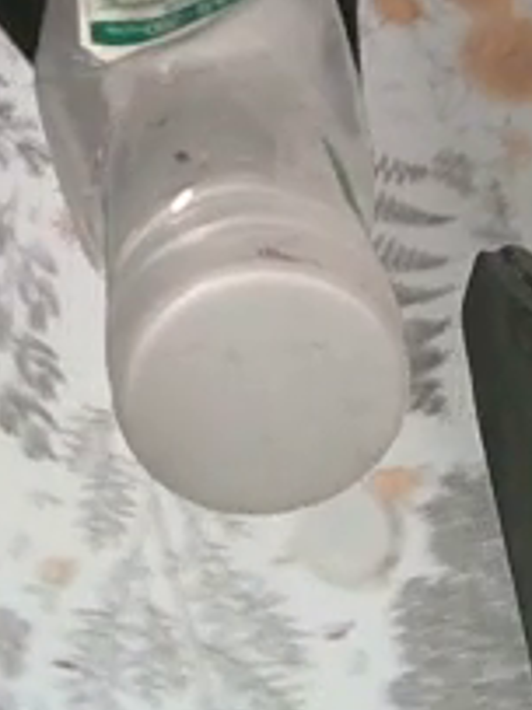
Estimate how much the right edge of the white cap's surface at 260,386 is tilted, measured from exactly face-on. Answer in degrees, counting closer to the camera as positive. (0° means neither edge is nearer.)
-4
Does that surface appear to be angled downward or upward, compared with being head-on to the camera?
down
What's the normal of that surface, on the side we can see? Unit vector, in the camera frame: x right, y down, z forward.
[0.06, 0.51, -0.86]
